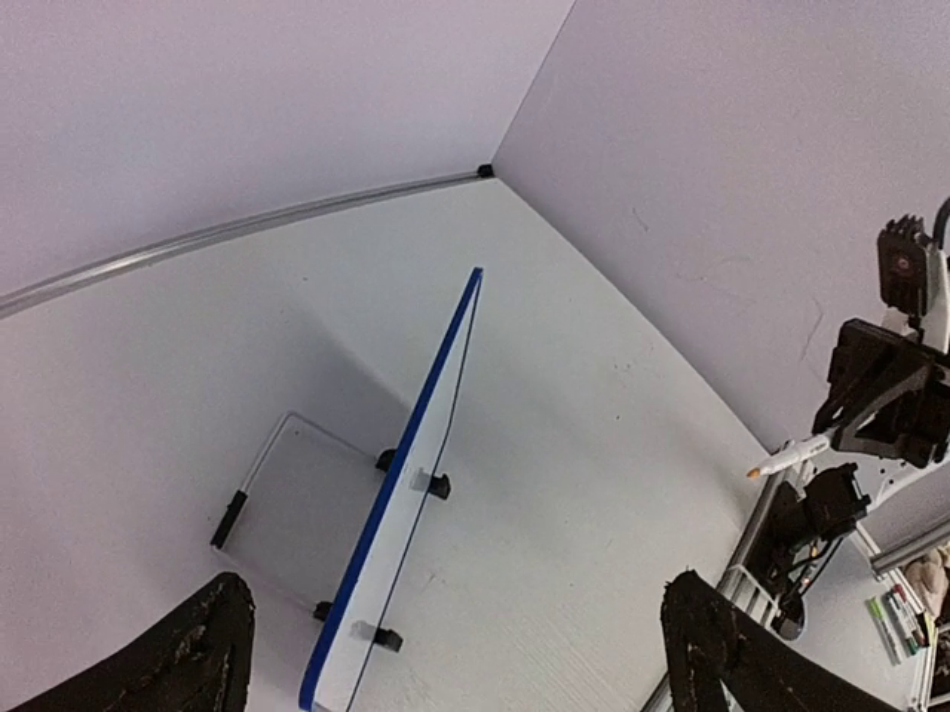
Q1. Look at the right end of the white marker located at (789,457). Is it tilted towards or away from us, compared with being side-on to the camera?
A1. Away.

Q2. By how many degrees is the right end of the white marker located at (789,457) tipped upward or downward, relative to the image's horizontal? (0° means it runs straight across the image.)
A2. Up by 25°.

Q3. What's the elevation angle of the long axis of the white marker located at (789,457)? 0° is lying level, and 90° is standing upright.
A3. 20°.

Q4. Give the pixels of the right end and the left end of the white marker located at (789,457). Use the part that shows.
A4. (829,438) and (748,475)

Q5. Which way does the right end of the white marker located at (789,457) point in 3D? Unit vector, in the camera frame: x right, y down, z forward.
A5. x=0.96, y=-0.20, z=0.18

